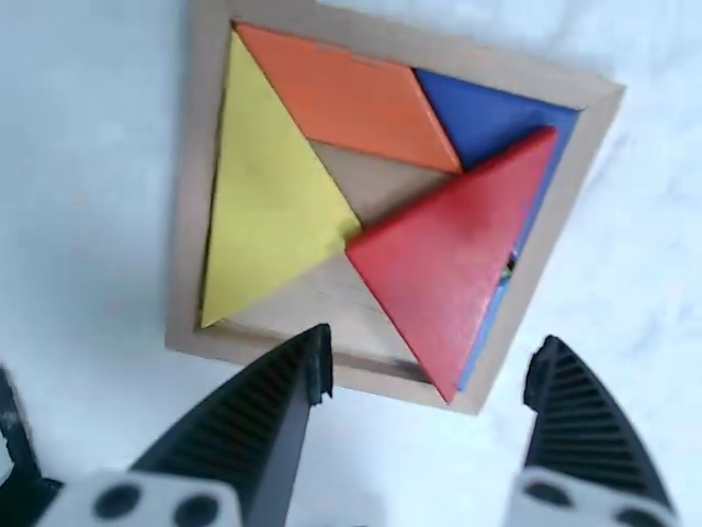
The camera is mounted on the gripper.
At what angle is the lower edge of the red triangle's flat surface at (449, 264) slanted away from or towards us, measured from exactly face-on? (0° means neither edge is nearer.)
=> 27° away
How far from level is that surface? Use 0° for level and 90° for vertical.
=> 3°
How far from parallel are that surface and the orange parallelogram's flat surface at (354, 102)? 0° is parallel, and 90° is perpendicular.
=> 2°
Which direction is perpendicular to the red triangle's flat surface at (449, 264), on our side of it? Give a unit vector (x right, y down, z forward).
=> [0.00, 0.44, -0.90]
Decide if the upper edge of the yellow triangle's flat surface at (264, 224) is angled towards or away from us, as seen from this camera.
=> towards
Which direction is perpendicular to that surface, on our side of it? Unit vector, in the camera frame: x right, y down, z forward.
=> [0.04, 0.49, -0.87]
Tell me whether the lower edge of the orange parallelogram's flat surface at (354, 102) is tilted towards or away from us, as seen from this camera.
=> away
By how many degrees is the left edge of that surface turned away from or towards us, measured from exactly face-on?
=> 2° away
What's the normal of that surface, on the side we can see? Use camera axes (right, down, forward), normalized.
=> [-0.04, 0.46, -0.89]
